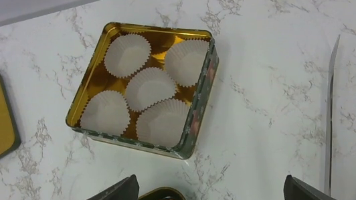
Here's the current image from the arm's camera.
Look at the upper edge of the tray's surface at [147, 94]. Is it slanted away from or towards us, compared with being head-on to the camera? Away.
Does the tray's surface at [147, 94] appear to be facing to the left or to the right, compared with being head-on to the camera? Left.
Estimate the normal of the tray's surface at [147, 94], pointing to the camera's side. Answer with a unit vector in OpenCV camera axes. x=-0.32, y=-0.46, z=-0.83
